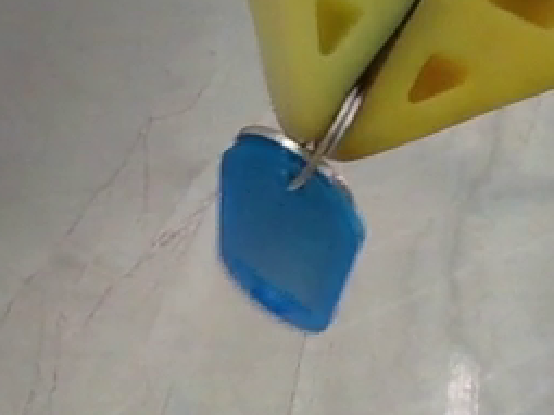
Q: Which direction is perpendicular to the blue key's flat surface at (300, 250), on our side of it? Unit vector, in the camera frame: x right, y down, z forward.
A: (-0.25, 0.05, -0.97)
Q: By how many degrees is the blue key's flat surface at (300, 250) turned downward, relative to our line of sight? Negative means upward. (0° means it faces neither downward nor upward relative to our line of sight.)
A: 5
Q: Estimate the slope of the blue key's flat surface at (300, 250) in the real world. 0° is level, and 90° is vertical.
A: 43°
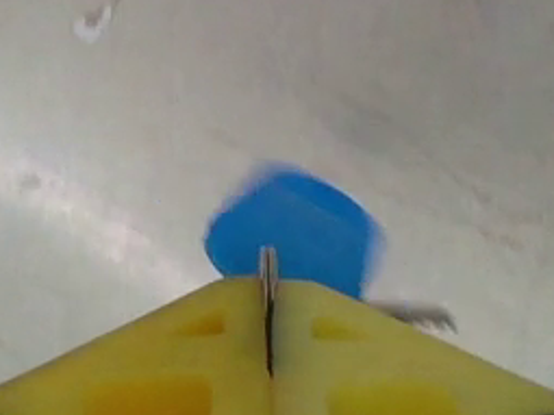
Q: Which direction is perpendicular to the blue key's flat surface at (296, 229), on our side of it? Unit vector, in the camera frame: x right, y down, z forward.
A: (-0.14, 0.27, -0.95)
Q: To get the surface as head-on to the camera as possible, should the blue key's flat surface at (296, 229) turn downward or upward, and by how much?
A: turn it up by 17°
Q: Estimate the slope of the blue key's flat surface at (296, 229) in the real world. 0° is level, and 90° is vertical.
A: 0°
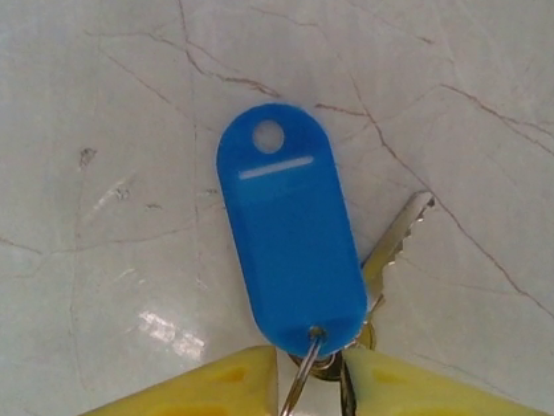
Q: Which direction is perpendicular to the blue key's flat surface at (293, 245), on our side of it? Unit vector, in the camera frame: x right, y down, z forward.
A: (-0.09, 0.05, -0.99)
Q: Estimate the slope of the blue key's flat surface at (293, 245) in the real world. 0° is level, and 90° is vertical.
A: 6°
